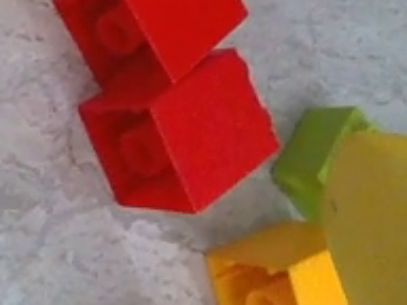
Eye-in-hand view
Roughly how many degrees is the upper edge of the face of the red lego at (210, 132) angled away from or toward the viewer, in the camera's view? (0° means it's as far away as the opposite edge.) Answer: Away from the viewer by 3°
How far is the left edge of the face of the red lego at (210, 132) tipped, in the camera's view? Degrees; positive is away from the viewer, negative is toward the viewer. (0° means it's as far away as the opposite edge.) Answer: -45
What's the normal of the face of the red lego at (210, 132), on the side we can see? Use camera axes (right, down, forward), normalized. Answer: [0.70, -0.02, -0.71]
